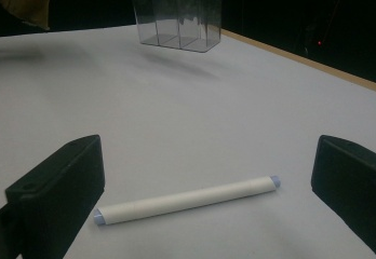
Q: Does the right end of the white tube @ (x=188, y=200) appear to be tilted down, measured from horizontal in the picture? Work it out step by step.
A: Ends: right (x=280, y=181); left (x=94, y=218)
Result: No
